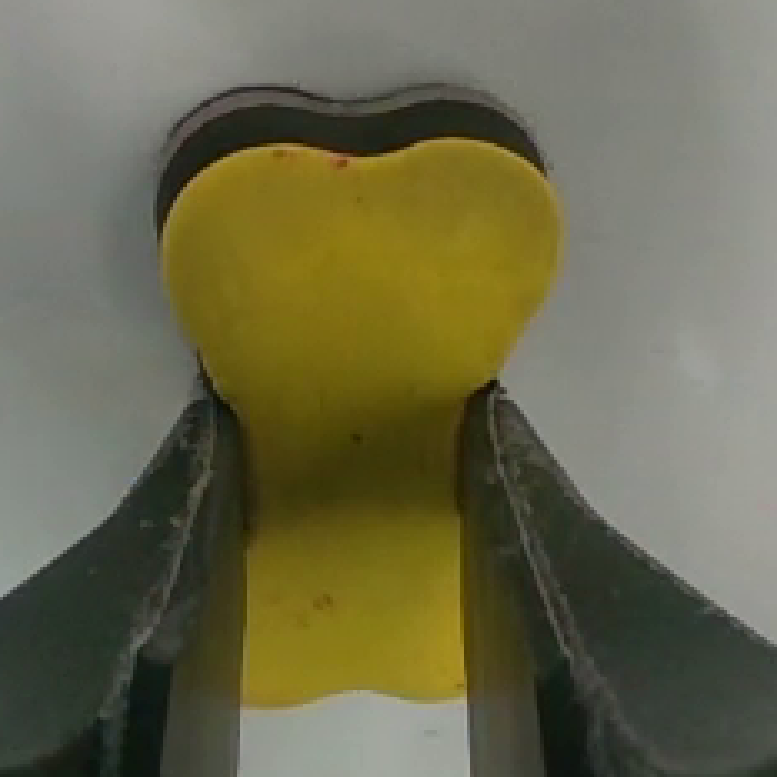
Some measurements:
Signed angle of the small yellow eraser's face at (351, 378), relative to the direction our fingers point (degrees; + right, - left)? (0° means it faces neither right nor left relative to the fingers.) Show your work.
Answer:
Normal (right, down, forward): (0.13, 0.49, -0.86)
Fingers: (0.00, -0.82, 0.57)
Result: 8
